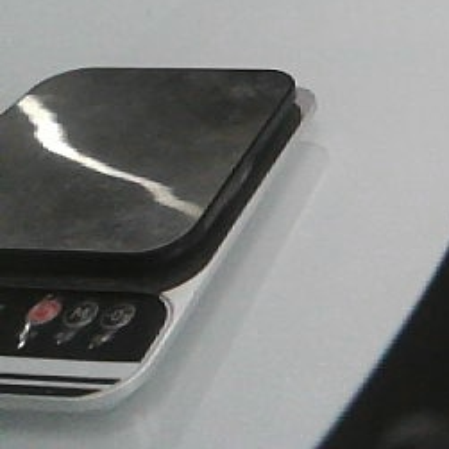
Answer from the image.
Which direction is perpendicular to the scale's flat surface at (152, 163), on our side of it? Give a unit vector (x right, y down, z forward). (-0.20, -0.78, -0.59)
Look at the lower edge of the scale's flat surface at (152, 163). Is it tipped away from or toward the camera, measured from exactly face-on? toward the camera
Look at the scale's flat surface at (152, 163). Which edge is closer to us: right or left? the right edge
